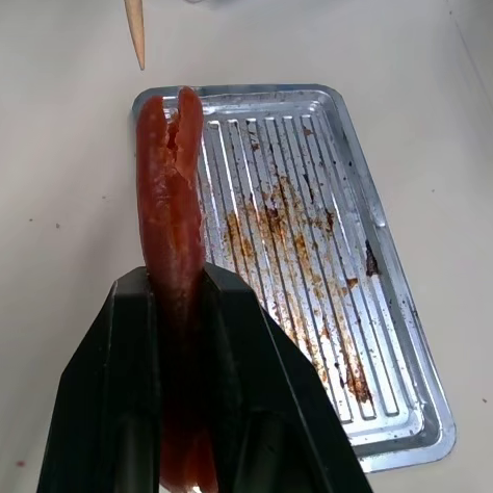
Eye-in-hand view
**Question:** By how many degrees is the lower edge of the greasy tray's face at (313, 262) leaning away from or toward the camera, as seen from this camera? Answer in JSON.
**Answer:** {"direction": "toward", "degrees": 15}

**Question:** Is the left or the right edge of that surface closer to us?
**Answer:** left

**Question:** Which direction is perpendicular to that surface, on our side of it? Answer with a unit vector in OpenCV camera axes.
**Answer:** x=0.23, y=-0.28, z=-0.93

